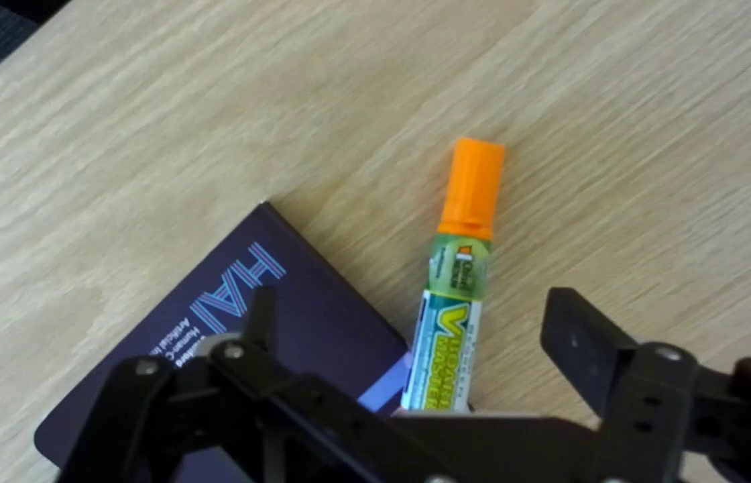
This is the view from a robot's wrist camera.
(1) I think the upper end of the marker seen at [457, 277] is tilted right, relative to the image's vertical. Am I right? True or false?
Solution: True
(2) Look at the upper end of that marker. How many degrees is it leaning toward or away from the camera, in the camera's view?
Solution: 0°
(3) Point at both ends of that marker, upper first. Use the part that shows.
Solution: [482, 140] and [432, 416]
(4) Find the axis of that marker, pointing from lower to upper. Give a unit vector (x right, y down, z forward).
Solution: (0.18, -0.98, 0.04)
